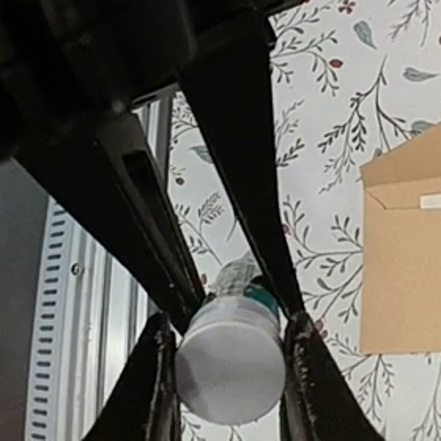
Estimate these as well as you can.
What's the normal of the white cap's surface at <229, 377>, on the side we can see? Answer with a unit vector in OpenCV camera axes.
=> [-0.12, 0.13, -0.98]
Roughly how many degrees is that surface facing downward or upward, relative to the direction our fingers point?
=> Upward by 35 degrees.
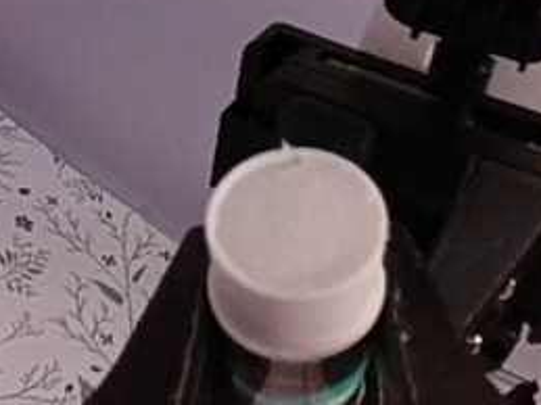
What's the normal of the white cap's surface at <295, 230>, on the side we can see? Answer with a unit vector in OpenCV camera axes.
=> [-0.10, -0.29, -0.95]
